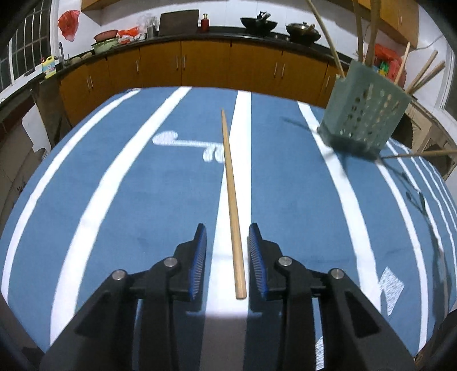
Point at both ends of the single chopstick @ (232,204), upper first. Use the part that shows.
(222,109) and (242,299)
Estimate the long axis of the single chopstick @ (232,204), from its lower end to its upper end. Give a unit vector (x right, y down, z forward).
(-0.07, -0.76, 0.65)
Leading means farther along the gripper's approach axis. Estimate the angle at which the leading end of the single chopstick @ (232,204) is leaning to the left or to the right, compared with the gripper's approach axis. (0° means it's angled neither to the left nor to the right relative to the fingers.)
5 degrees left
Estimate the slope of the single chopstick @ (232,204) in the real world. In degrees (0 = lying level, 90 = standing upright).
0 degrees
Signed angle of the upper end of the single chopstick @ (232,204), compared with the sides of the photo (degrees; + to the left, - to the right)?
6
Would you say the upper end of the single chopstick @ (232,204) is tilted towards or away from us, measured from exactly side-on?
Away
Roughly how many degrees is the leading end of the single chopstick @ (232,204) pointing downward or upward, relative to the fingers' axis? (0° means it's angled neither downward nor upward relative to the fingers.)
34 degrees up
